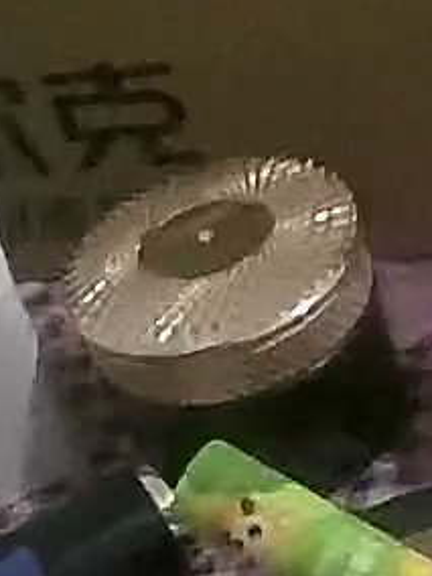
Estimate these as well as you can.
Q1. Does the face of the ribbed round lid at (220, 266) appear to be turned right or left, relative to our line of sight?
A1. left

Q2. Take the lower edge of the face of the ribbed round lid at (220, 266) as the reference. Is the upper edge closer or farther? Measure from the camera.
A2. farther

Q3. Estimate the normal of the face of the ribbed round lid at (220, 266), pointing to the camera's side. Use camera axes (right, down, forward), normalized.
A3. [-0.29, -0.66, -0.70]

